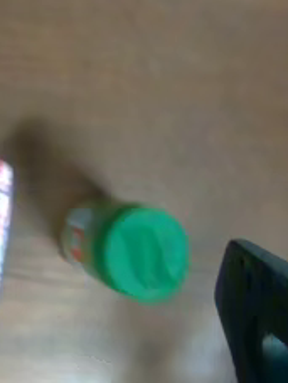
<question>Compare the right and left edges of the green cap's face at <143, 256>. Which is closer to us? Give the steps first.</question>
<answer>Normal (right, down, forward): (0.50, 0.06, -0.86)
Result: the left edge</answer>
